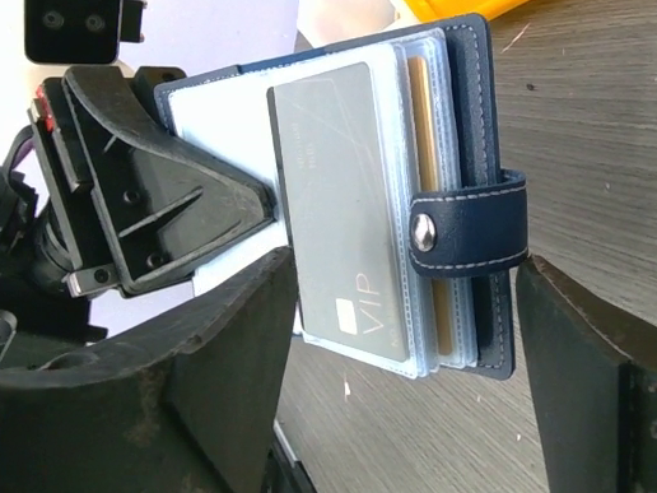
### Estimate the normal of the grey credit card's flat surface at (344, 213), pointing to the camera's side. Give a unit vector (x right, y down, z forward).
[-0.76, 0.23, -0.61]

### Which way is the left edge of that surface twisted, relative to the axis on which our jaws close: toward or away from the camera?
away from the camera

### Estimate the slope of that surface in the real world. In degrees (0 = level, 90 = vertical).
24 degrees

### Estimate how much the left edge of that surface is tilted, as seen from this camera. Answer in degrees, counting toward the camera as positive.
-49

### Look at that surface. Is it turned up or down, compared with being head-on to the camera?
down

